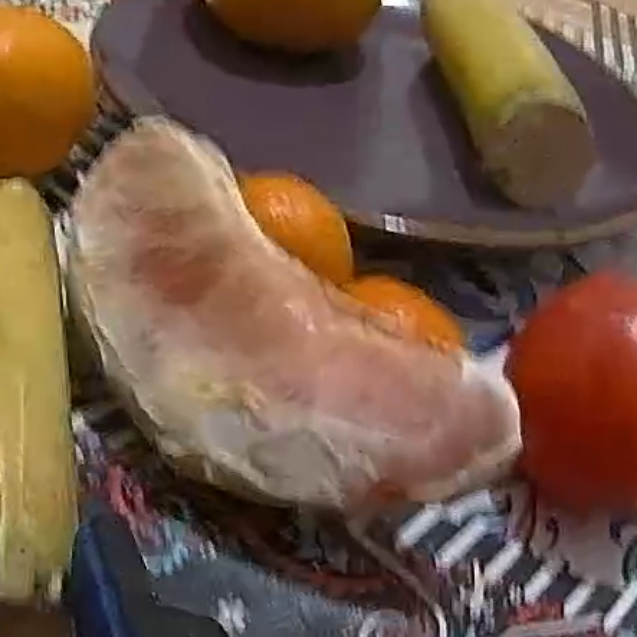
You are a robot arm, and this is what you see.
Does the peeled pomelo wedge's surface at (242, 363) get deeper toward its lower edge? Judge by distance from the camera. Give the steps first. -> Normal (right, down, forward): (-0.24, -0.32, -0.91)
Result: Nope
